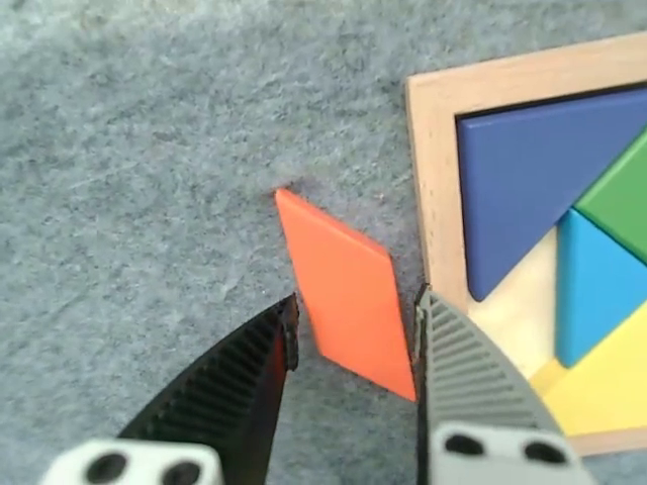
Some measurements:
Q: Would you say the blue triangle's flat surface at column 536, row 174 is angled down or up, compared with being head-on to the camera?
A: down
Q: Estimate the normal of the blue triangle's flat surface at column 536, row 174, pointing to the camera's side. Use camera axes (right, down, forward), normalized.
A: [-0.04, 0.38, -0.92]
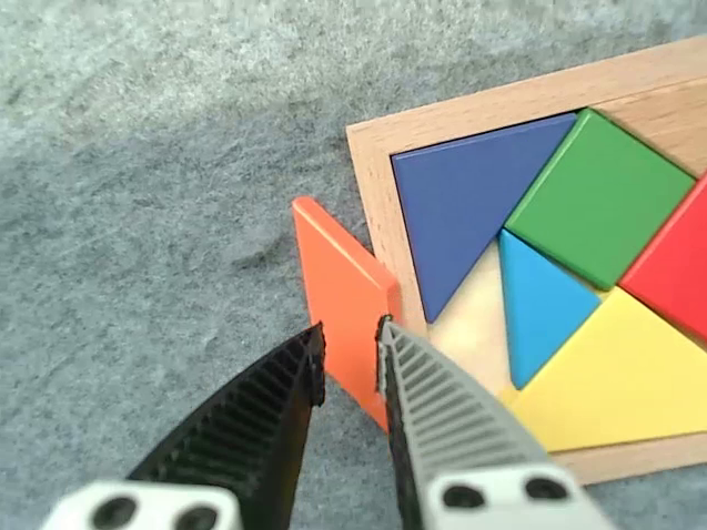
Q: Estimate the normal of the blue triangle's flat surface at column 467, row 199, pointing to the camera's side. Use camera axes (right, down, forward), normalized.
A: [-0.03, 0.26, -0.97]
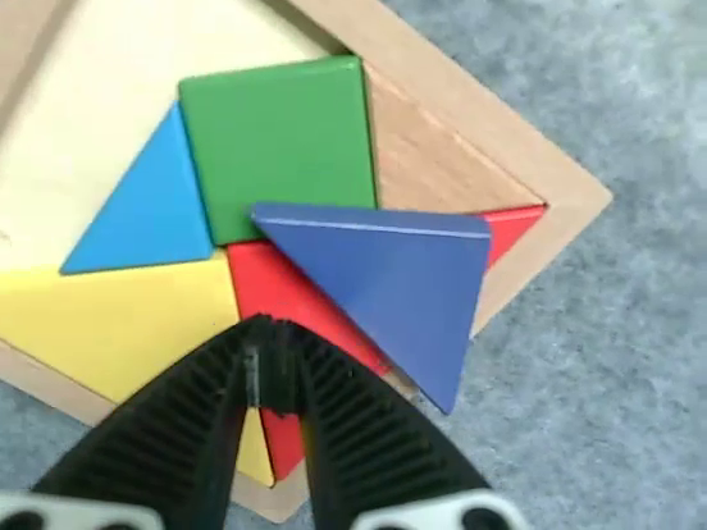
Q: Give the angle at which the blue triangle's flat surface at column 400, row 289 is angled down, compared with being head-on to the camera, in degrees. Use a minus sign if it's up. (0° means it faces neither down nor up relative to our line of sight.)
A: 35
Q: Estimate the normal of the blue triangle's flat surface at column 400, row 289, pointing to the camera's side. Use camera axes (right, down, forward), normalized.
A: [0.06, 0.54, -0.84]
